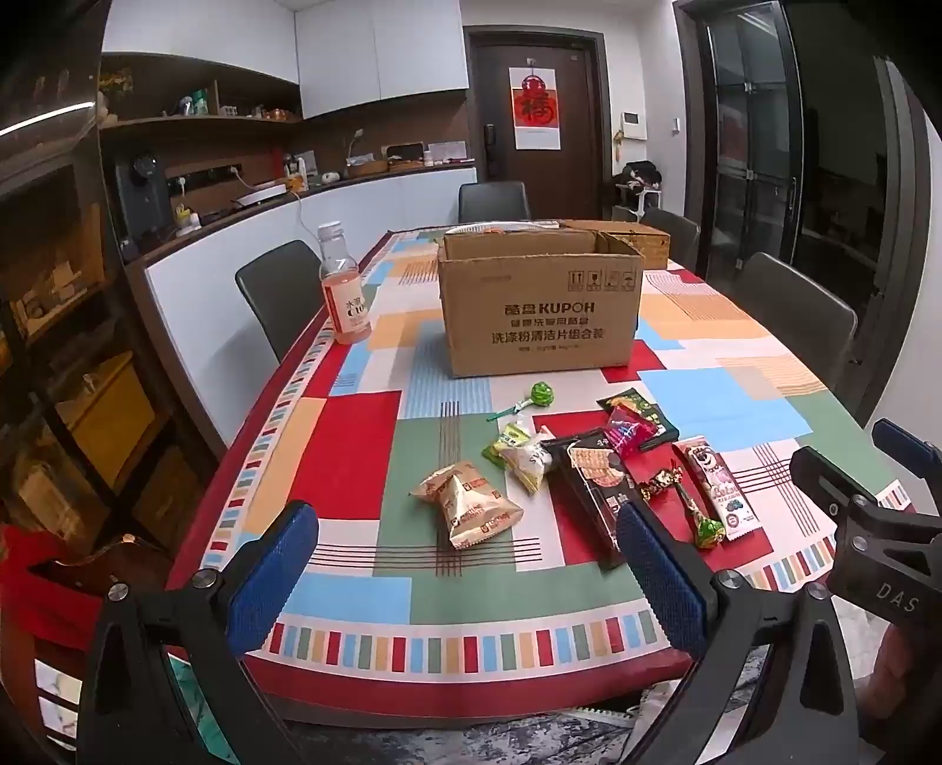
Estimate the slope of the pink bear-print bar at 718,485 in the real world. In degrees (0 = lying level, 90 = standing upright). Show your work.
Ends: upper 686,434; lower 748,537
Axis, lower to upper (right, down, forward): (-0.07, -0.56, 0.83)
Up: (-0.08, -0.81, -0.57)
Result: 1 degree
